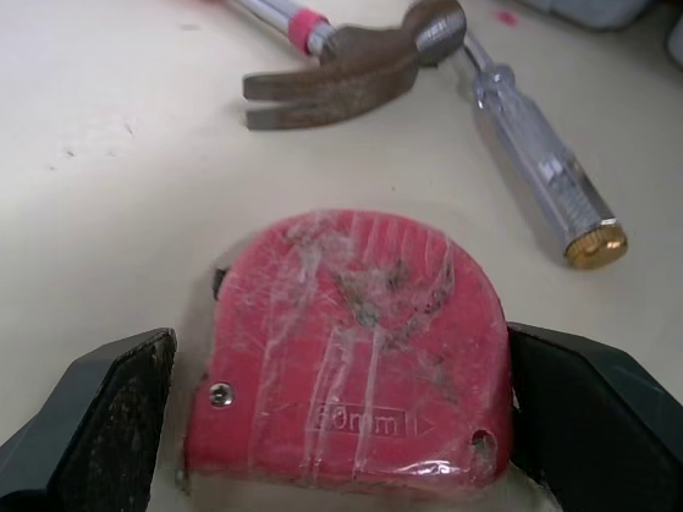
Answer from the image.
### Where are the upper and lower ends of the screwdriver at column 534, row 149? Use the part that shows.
column 460, row 37 and column 609, row 262

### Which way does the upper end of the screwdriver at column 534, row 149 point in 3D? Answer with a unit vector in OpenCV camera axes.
[-0.23, -0.79, 0.57]

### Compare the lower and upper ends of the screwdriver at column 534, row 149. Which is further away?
Upper

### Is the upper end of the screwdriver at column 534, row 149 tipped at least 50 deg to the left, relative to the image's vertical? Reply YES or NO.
NO

